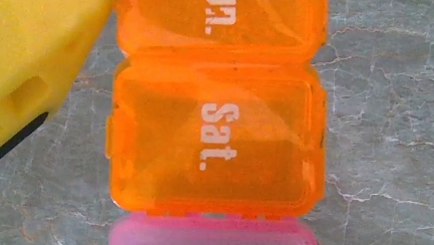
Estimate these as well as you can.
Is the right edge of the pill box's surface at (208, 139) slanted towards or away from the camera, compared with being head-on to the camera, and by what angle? 5° towards
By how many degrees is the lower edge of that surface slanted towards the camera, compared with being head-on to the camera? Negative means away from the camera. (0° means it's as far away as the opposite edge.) 10
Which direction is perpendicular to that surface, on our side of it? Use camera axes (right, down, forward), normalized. (-0.06, -0.21, -0.98)
